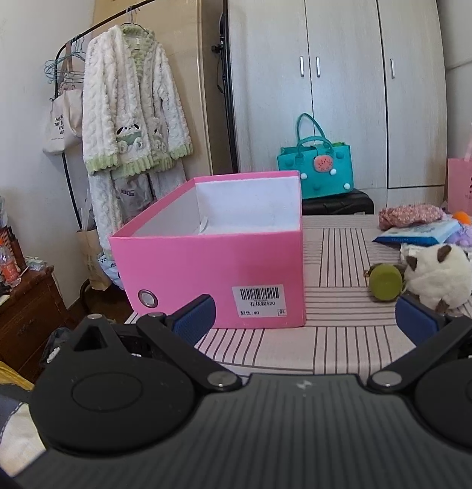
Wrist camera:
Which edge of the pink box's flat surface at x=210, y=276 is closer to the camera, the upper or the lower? upper
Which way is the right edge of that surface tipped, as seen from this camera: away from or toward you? toward
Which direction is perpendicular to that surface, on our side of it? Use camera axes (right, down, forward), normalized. x=-0.19, y=0.44, z=-0.88
